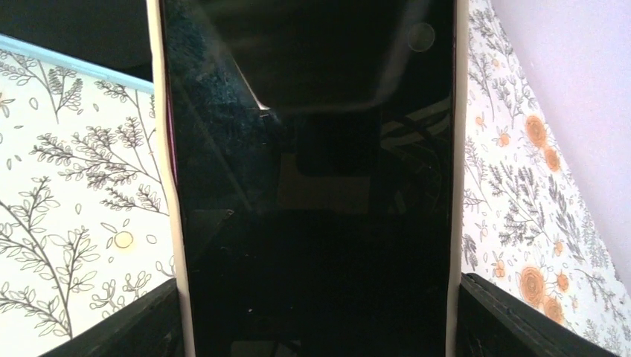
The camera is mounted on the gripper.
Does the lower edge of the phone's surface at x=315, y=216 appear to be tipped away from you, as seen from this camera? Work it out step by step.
Normal (right, down, forward): (0.00, 0.12, -0.99)
Result: yes

